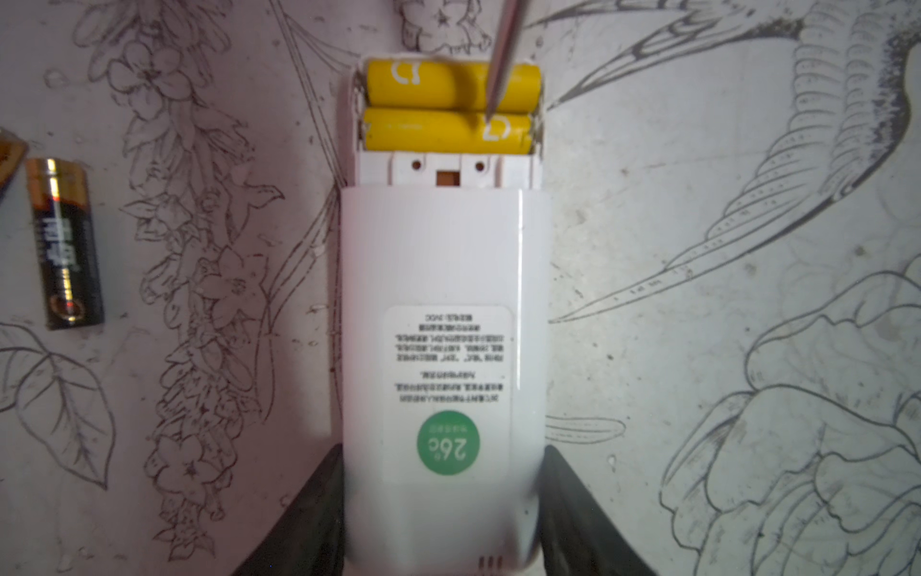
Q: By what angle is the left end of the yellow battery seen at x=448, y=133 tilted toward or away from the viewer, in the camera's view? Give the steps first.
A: Ends: left x=363, y=126; right x=532, y=139
Axis, right to left (right, down, forward): [-0.99, -0.05, -0.09]
Result: toward the viewer by 2°
